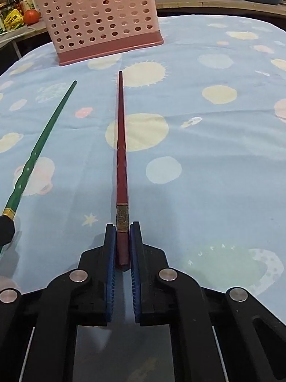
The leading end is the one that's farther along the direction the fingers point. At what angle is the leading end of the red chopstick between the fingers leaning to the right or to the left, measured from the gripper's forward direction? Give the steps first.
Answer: Ends: upper x=120, y=71; lower x=123, y=271
Axis, lower to upper (right, down, forward): (-0.07, -0.78, 0.62)
Fingers: (-0.08, -0.32, 0.94)
Result: to the left by 1°
